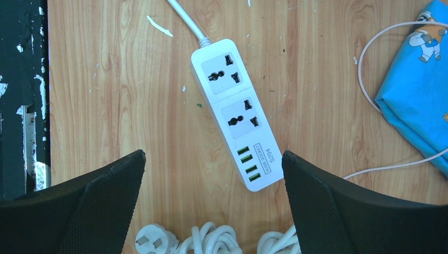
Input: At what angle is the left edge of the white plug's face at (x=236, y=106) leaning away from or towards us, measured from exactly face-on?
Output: 13 degrees towards us
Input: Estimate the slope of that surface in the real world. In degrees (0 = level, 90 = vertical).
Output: 1 degree
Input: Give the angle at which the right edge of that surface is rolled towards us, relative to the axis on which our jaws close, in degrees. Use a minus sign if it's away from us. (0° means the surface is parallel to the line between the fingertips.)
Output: -9
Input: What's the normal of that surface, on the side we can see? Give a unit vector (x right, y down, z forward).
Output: x=0.17, y=0.05, z=-0.98
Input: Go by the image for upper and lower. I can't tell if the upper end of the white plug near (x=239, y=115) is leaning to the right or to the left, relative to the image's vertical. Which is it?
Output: To the left
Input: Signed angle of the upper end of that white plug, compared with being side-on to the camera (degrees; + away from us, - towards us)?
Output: -6
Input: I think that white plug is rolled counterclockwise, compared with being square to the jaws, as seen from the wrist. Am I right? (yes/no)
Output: Yes
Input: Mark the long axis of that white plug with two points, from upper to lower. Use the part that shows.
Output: (x=209, y=44) and (x=270, y=186)
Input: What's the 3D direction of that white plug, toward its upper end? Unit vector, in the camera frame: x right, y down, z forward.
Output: x=-0.40, y=-0.91, z=-0.12
